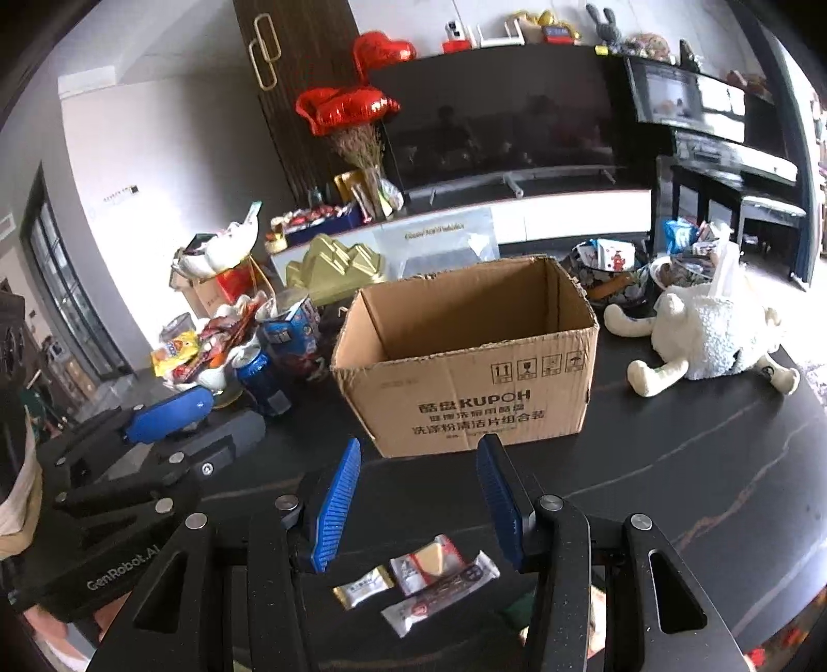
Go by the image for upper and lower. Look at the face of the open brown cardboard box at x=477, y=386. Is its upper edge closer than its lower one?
yes
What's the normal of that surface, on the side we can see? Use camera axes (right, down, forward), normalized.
(-0.06, 0.62, -0.78)
